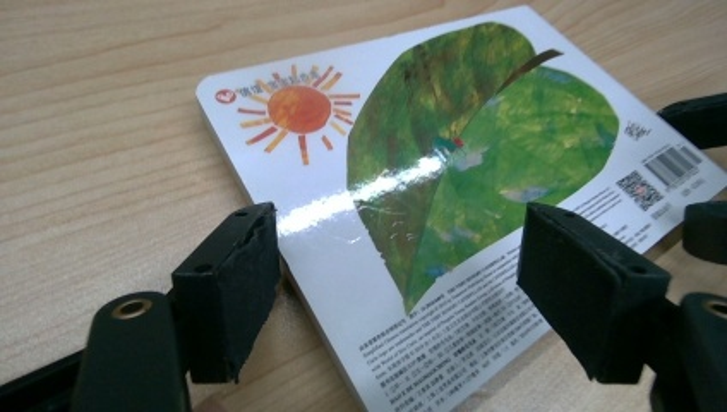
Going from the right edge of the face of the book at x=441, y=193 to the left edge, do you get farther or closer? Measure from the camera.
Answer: closer
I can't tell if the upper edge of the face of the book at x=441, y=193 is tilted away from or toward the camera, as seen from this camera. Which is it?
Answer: away
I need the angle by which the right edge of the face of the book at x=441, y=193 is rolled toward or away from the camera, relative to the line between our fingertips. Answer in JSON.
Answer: {"direction": "away", "degrees": 9}
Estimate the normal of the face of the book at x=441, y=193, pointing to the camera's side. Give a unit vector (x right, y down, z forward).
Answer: [0.15, -0.49, -0.86]
